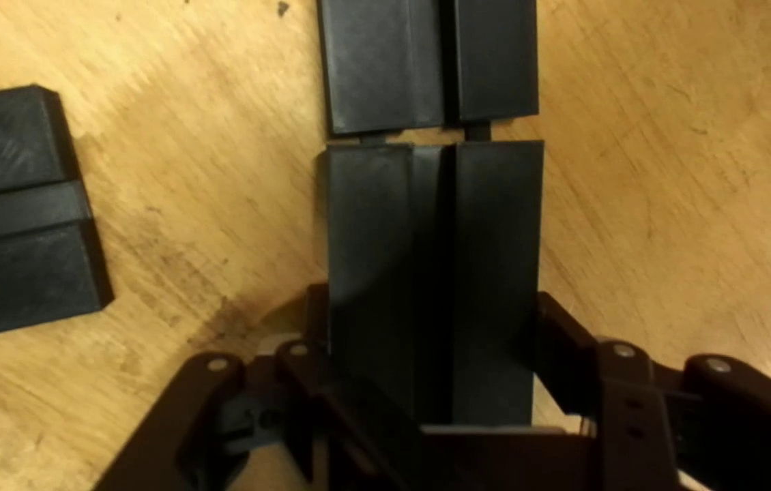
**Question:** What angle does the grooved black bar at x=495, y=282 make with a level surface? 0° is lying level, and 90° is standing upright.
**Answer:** 0 degrees.

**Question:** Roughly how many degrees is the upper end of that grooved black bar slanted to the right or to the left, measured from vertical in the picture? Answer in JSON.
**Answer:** {"direction": "right", "degrees": 2}

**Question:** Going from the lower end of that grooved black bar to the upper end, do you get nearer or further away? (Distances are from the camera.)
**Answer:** Nearer.

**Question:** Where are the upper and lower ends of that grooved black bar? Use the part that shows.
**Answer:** x=499, y=141 and x=491, y=427

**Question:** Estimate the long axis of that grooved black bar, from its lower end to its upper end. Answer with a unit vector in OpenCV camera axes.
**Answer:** x=-0.01, y=-0.99, z=-0.15

